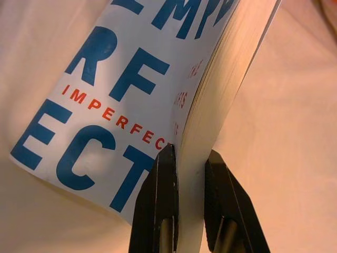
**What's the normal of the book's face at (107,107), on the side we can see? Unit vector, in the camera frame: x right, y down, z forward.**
[0.10, -0.15, -0.98]

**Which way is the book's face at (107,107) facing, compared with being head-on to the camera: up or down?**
Up.

